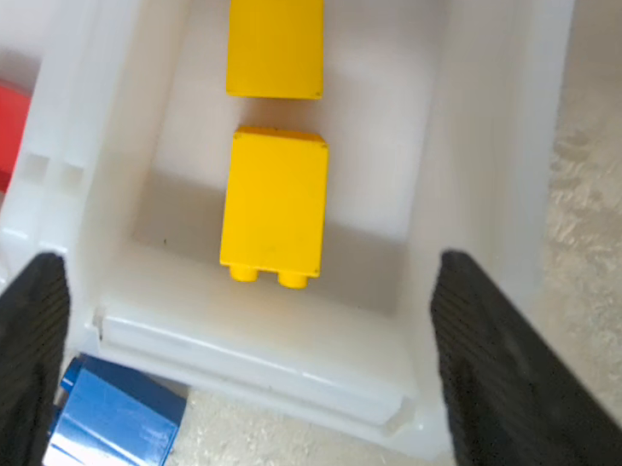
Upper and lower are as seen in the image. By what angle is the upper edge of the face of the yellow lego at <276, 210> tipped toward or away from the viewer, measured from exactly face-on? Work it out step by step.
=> Normal (right, down, forward): [0.07, 0.24, -0.97]
Result: 12 deg toward
